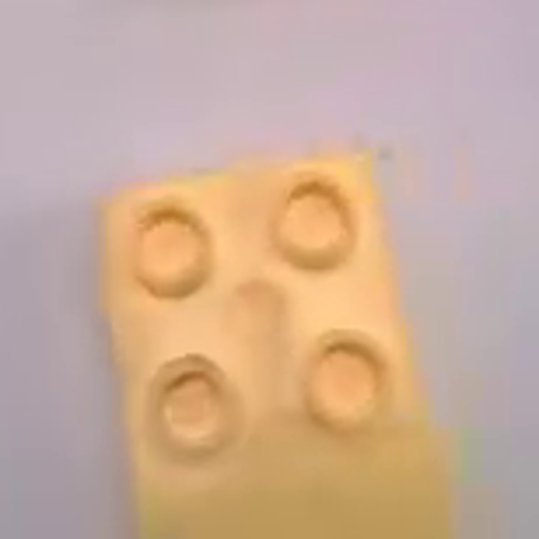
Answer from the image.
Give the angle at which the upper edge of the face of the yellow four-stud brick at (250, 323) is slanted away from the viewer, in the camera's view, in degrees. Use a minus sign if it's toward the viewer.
8
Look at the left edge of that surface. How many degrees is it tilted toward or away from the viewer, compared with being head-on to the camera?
3 degrees away from the viewer
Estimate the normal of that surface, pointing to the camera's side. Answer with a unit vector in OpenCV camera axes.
(-0.04, -0.17, -0.99)
